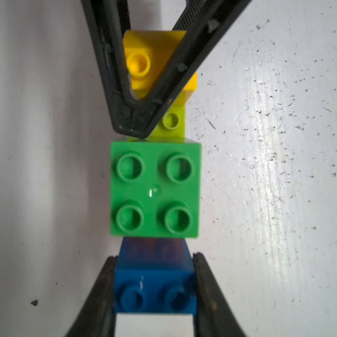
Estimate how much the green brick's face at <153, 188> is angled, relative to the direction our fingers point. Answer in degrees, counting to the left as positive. 4
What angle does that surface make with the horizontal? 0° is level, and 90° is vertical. 7°
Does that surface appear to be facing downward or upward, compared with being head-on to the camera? down
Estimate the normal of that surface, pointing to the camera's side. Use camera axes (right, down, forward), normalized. x=0.03, y=0.15, z=-0.99
